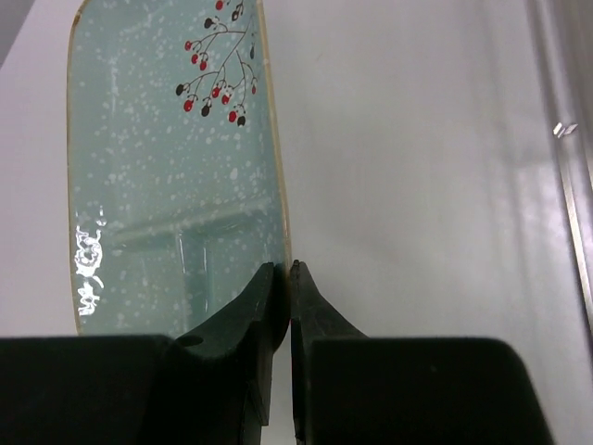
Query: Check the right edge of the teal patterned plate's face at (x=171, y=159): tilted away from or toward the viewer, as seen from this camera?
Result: toward the viewer
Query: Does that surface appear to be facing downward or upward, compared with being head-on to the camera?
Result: upward
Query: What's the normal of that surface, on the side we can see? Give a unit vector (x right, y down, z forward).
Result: (-0.32, -0.11, -0.94)
